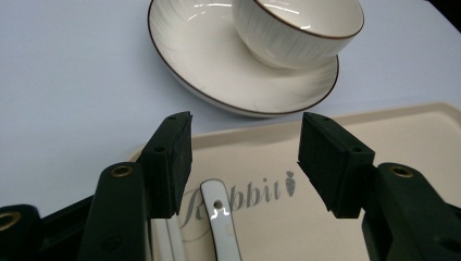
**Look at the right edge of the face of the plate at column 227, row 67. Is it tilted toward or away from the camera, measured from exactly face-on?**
Away

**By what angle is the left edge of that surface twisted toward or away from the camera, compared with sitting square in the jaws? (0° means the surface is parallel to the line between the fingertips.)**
14 deg toward

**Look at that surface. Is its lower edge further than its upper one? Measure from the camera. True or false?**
False

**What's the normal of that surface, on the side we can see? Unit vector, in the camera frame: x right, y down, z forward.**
(0.23, -0.46, -0.86)

